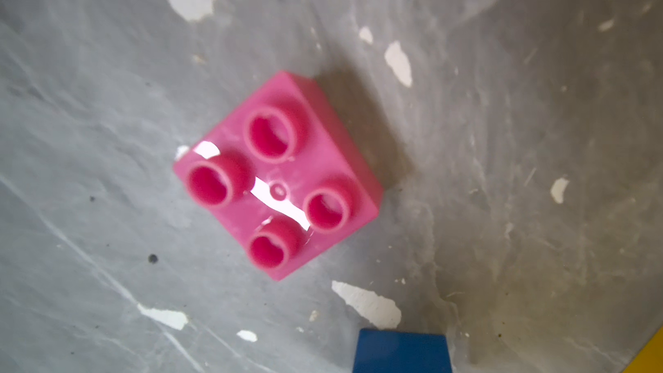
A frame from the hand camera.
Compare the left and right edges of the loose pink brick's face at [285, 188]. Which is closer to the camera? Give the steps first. Normal (right, down, forward): [-0.20, 0.25, -0.95]
Result: right
